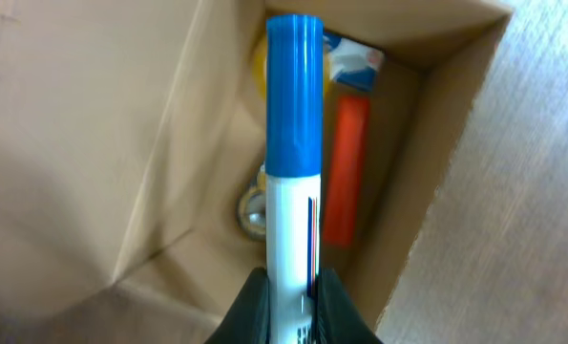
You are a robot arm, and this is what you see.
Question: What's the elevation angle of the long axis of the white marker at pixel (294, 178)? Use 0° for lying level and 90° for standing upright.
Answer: 1°.

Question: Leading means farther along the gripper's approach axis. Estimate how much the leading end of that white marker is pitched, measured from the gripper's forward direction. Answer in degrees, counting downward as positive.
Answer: -69

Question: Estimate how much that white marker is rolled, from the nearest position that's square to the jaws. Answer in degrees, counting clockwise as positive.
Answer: 0

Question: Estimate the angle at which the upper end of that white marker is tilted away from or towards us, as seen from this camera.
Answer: 8° towards us.

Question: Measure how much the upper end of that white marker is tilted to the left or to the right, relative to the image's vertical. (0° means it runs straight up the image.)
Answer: 0°.

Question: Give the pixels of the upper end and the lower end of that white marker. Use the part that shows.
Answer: (294, 15) and (293, 343)

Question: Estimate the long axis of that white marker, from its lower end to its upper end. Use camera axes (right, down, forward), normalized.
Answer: x=0.00, y=-1.00, z=-0.08

